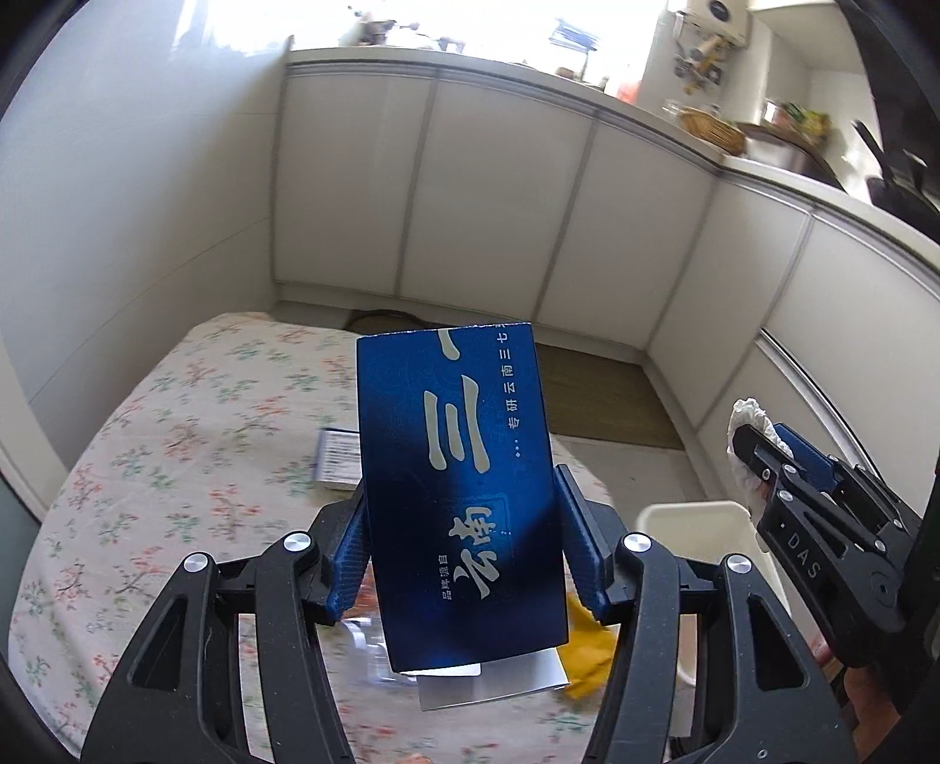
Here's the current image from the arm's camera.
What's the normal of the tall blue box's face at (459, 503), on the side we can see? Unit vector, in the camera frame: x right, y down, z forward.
x=0.11, y=-0.26, z=-0.96
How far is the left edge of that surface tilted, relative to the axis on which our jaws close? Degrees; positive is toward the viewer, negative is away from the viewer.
6
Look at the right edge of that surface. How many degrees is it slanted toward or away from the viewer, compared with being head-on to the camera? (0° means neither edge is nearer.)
5° away
